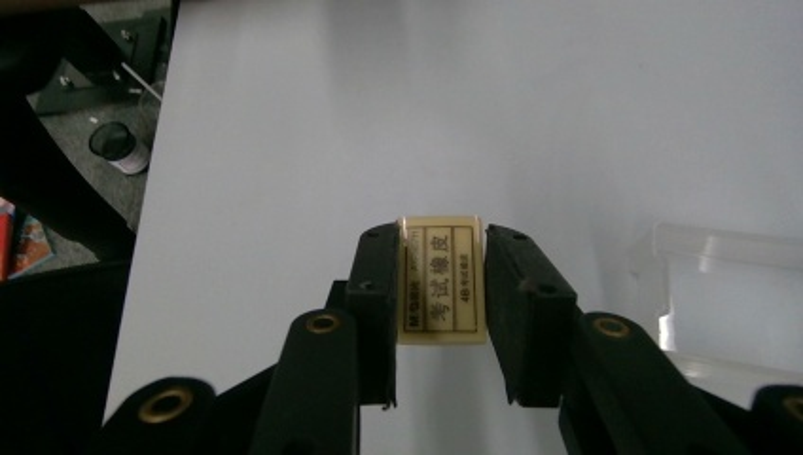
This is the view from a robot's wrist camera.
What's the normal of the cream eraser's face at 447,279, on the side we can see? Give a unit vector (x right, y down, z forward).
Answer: (-0.07, -0.29, -0.96)
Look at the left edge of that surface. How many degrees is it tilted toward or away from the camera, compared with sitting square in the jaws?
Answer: 4° away from the camera
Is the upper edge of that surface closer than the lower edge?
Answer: no
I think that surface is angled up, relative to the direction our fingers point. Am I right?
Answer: yes
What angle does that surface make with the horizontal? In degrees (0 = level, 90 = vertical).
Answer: 6°
